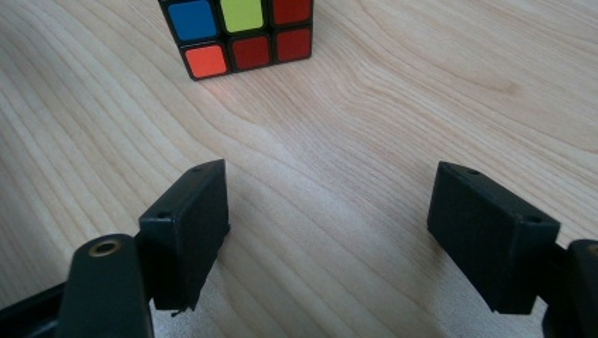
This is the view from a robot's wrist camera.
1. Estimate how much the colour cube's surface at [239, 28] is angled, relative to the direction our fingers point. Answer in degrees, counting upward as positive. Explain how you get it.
Normal (right, down, forward): [0.27, 0.81, -0.53]
Fingers: [-0.01, -0.31, 0.95]
Result: -39
